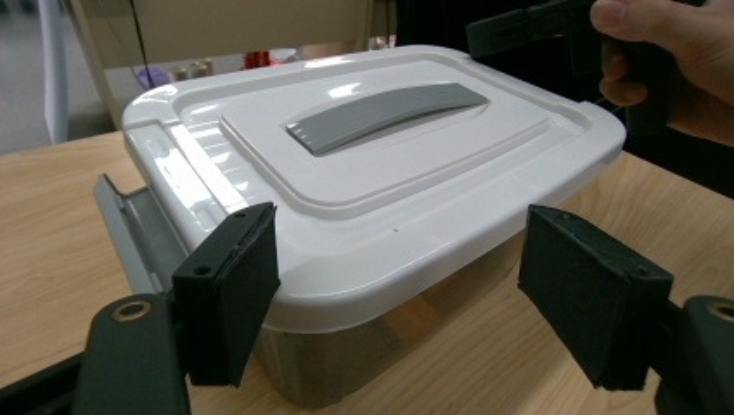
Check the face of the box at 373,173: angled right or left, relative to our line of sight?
Right.
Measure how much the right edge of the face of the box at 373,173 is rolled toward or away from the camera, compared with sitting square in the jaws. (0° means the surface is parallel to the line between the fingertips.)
Away from the camera by 4°.
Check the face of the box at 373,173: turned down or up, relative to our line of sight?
Up.
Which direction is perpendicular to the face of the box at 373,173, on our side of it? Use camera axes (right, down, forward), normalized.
x=0.07, y=-0.77, z=-0.63
